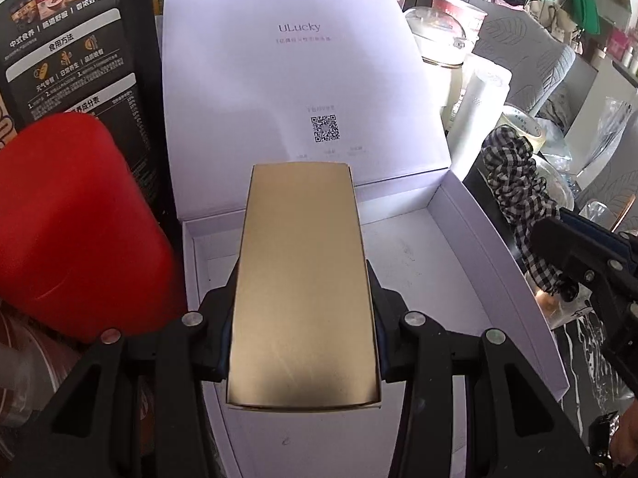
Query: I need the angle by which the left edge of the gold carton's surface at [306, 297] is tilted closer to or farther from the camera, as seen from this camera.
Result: 2 deg closer to the camera.
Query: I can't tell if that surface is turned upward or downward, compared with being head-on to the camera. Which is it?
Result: Upward.
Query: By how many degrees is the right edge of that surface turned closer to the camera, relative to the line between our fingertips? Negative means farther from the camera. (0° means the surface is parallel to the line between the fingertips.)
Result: 0
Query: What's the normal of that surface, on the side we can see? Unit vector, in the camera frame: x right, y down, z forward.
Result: x=0.06, y=-0.55, z=-0.83
